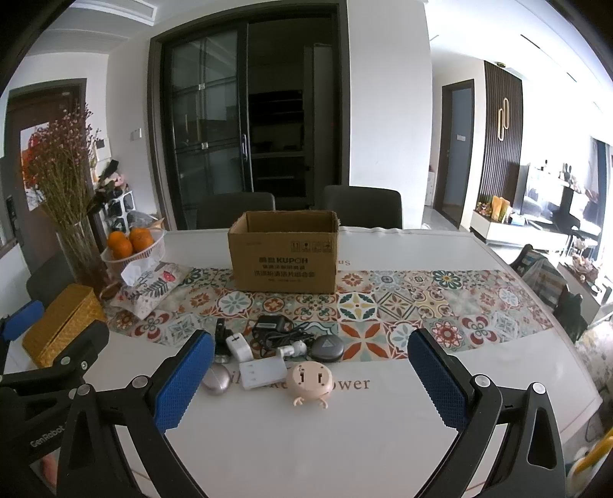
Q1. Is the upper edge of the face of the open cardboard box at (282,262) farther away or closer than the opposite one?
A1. Closer

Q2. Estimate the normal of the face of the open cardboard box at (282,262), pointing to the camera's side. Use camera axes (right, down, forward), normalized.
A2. (-0.03, 0.46, -0.89)

